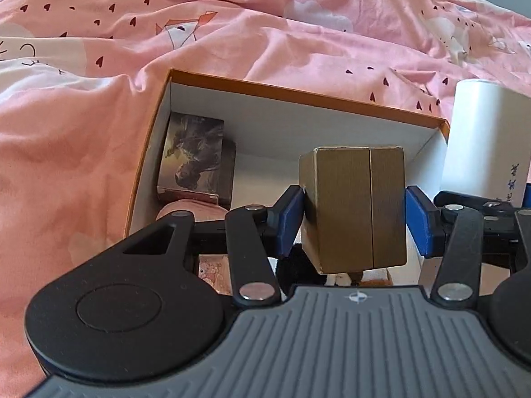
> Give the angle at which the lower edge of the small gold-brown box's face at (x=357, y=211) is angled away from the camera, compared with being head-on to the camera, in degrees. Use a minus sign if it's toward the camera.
5
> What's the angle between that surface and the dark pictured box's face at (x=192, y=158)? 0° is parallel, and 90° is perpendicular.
33 deg
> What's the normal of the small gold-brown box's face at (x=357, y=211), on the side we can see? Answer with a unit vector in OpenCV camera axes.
(-0.04, 0.06, -1.00)
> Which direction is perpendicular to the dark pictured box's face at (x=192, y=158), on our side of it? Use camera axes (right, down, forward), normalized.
(0.20, -0.44, -0.87)
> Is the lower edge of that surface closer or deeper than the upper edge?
closer
